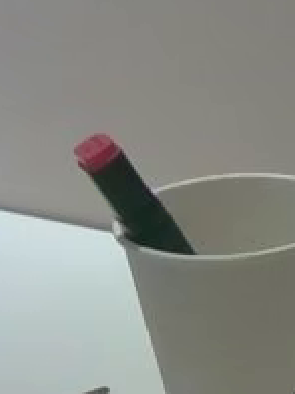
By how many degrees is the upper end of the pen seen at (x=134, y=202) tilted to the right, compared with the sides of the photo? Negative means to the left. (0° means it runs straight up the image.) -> -39
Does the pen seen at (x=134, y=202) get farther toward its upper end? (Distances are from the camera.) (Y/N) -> N
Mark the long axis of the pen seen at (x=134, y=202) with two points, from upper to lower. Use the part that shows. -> (x=84, y=140) and (x=182, y=261)
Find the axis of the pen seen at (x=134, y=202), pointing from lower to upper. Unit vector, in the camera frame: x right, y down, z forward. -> x=-0.51, y=-0.70, z=-0.50
